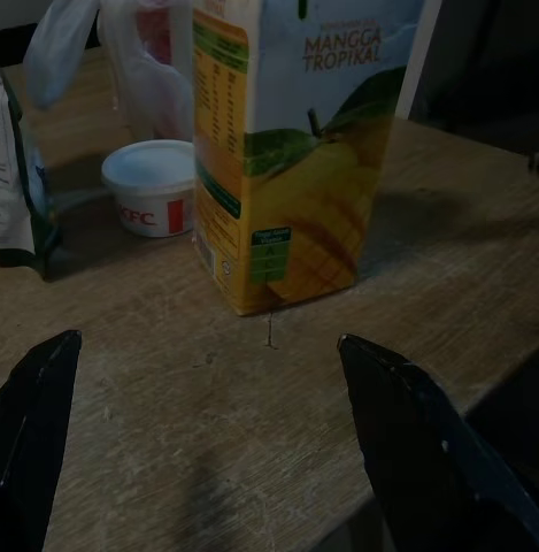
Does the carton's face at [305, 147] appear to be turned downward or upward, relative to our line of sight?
Downward.
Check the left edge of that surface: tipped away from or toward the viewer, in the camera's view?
Toward the viewer.
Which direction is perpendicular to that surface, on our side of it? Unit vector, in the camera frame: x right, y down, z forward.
x=0.41, y=0.61, z=-0.68
